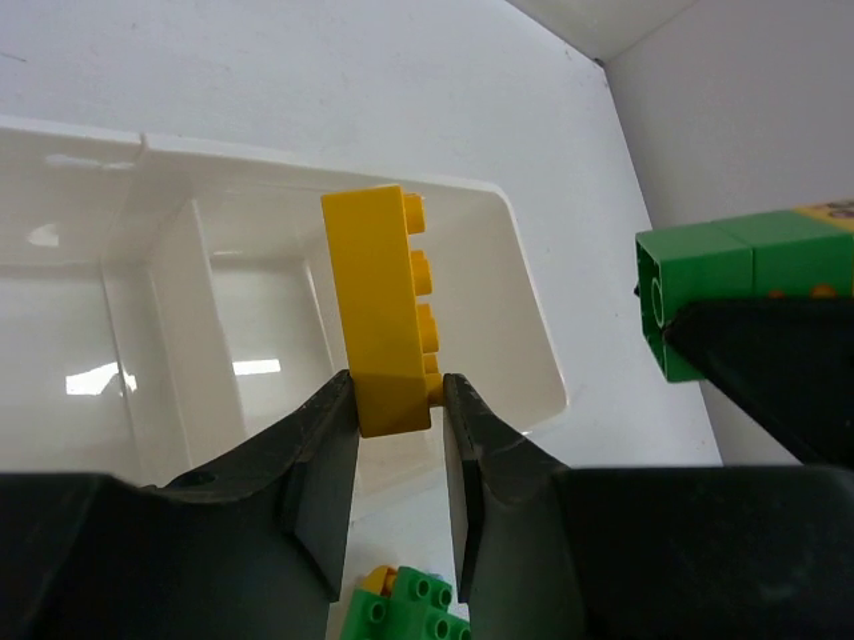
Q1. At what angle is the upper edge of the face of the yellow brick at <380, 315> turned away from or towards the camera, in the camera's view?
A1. towards the camera by 11°

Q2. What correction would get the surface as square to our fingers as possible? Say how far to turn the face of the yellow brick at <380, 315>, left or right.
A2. turn it left by 2°

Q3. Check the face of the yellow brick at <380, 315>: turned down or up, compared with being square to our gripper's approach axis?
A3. up

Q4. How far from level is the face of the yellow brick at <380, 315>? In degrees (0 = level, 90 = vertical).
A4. 51°

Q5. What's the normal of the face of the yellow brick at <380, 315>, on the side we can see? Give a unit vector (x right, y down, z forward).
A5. (0.01, 0.19, -0.98)

